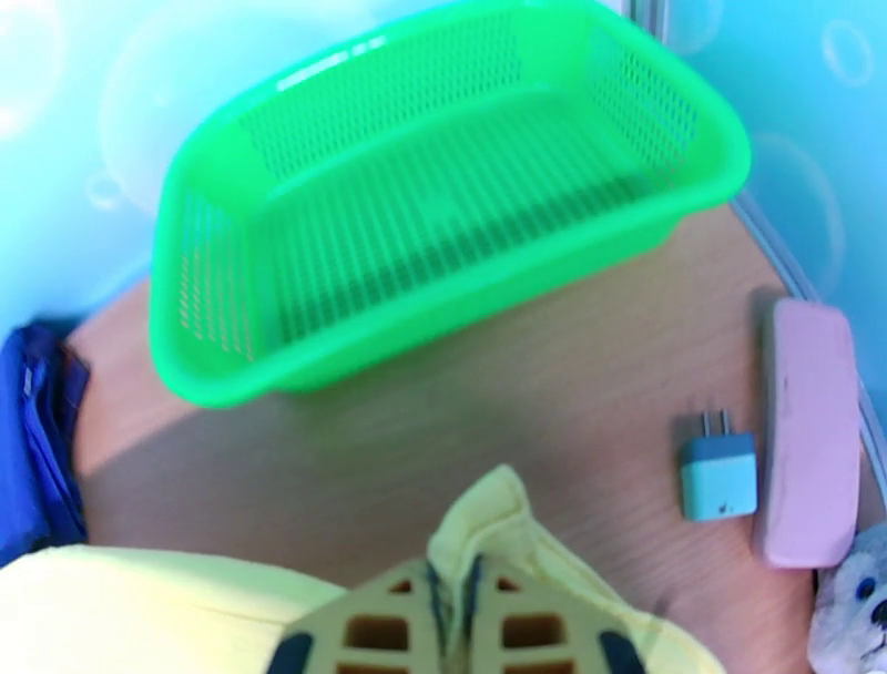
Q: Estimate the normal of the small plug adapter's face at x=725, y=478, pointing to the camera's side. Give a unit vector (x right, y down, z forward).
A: (-0.20, -0.37, -0.91)
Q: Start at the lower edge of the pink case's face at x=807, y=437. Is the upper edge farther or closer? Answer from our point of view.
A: farther
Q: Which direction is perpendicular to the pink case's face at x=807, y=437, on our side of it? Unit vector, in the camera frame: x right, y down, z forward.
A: (-0.26, -0.43, -0.87)
